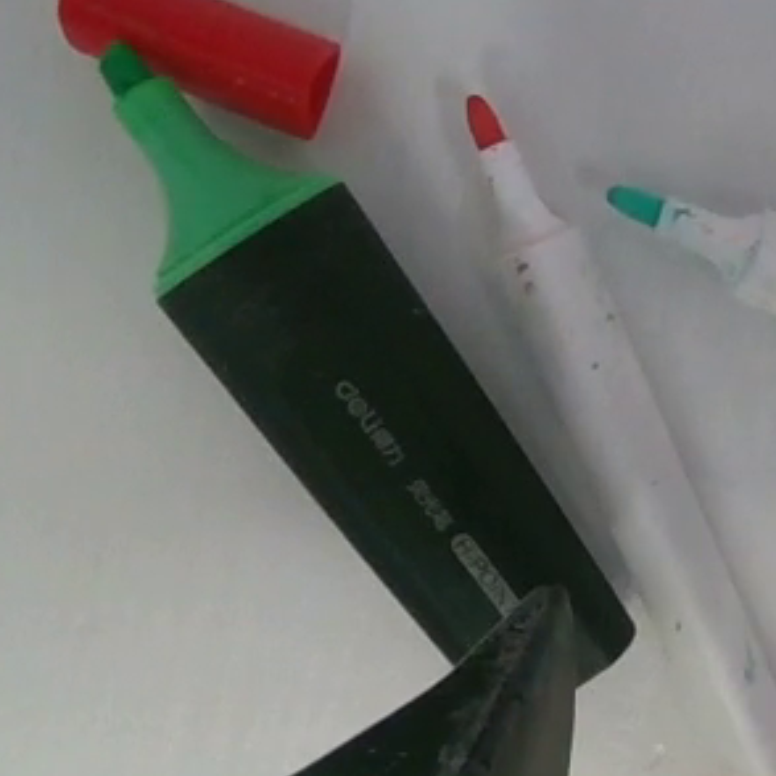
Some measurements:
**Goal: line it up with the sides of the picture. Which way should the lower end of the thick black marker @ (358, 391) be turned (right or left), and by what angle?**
turn it 35 degrees left

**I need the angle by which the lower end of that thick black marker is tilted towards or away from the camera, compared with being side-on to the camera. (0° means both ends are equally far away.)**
3 degrees away

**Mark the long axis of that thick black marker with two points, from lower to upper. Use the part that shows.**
(567, 693) and (120, 43)

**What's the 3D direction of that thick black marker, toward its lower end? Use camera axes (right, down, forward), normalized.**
x=0.55, y=0.84, z=0.07

